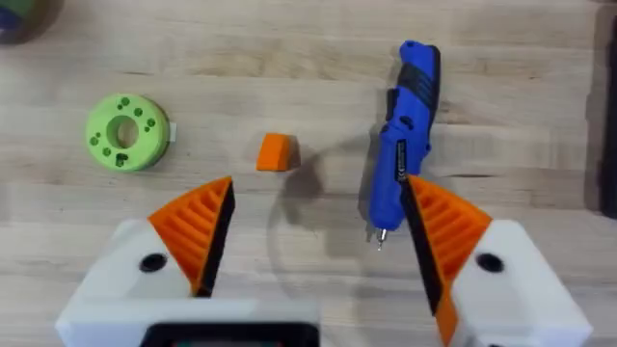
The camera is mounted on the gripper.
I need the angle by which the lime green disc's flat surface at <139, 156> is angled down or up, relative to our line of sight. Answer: 4 degrees up
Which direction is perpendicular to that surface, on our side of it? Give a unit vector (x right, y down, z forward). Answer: [-0.06, -0.01, -1.00]
